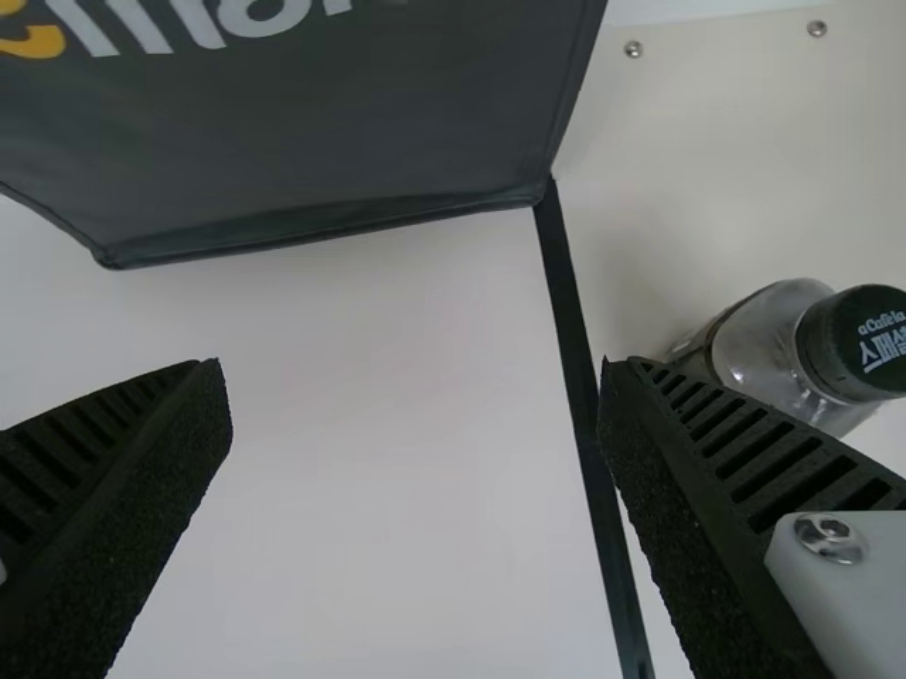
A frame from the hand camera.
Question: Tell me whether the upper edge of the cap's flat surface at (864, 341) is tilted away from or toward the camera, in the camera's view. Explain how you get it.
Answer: Normal (right, down, forward): (0.01, -0.22, -0.98)
Result: away

